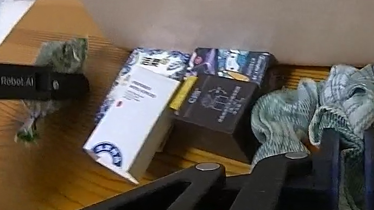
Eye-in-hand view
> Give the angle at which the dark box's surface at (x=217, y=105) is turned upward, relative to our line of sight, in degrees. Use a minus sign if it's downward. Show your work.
Normal (right, down, forward): (-0.39, -0.59, -0.71)
Result: 39
